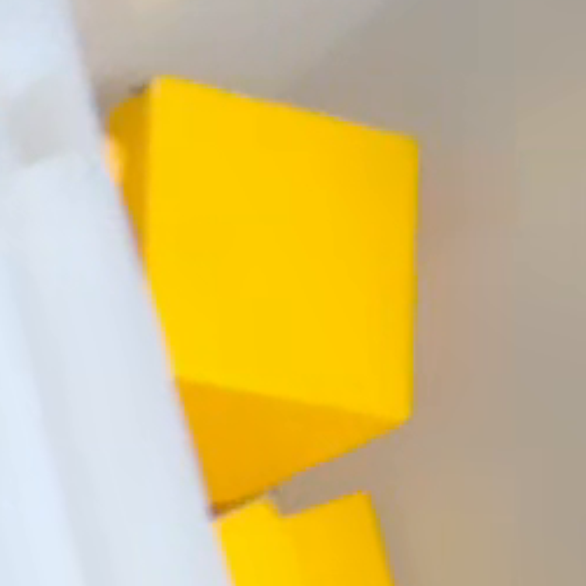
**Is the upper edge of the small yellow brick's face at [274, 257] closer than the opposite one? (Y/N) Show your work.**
Normal (right, down, forward): x=0.70, y=-0.34, z=-0.63
Result: N

